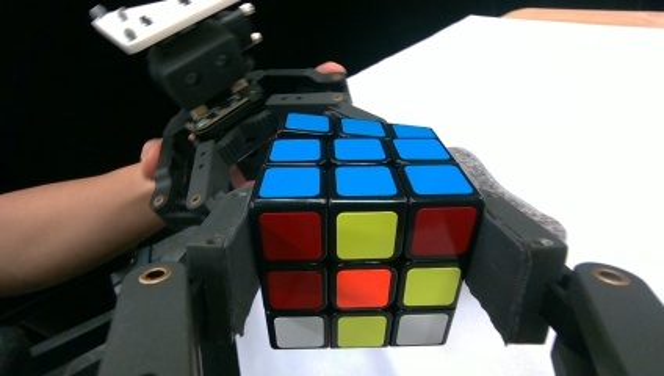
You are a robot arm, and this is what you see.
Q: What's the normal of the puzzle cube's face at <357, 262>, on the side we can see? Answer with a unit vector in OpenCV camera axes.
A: x=0.05, y=0.50, z=-0.86
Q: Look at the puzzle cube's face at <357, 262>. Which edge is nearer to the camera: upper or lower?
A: The upper edge.
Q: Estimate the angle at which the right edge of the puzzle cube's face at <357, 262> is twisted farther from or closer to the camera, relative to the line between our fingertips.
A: Farther from the camera by 3 degrees.
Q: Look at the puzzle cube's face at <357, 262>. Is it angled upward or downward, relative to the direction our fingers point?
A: Downward.
